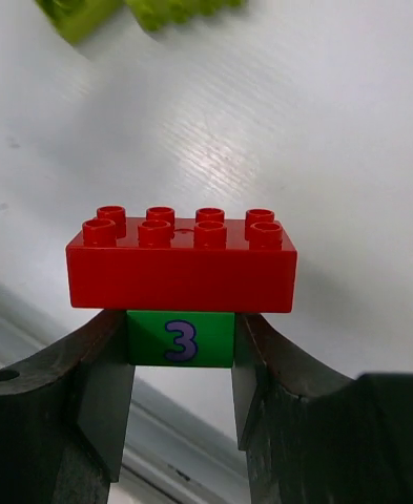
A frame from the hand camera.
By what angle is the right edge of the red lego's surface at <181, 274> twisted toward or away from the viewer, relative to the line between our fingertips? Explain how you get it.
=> Normal (right, down, forward): x=-0.05, y=0.31, z=-0.95
Line between the fingertips: x=1.00, y=0.00, z=0.01
Result: toward by 3 deg
